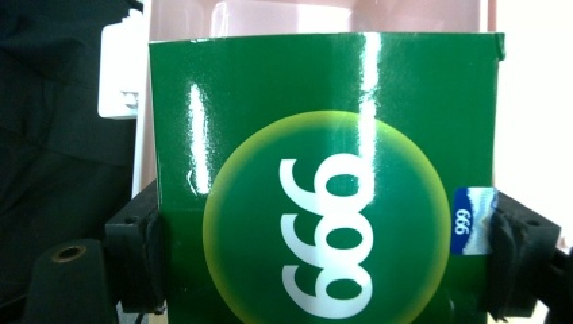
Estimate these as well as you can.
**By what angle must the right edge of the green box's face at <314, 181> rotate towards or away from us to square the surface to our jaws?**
Turn it 1 degree away from us.

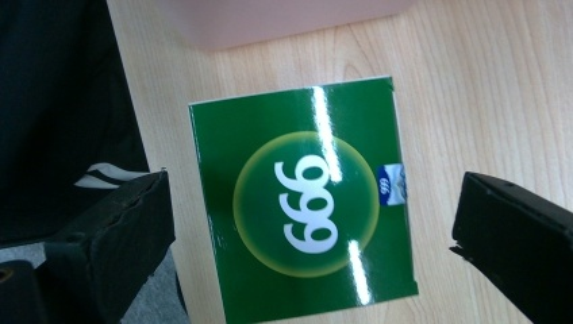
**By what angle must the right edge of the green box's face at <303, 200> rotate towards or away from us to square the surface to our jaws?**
Turn it 2 degrees towards us.

